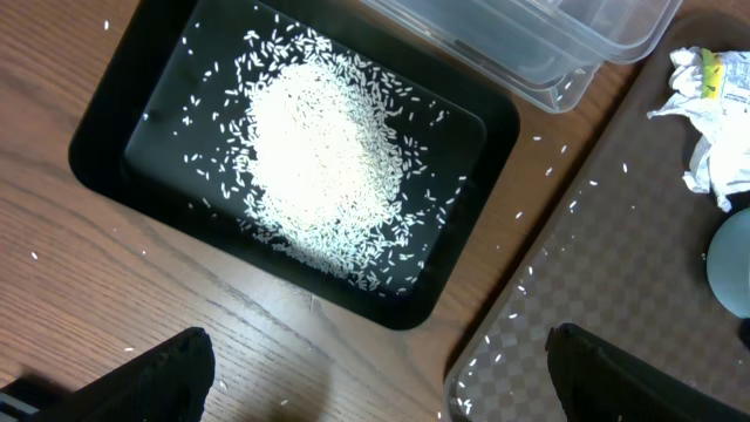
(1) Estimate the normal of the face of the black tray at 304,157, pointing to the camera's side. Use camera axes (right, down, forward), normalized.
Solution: (0.07, 0.04, -1.00)
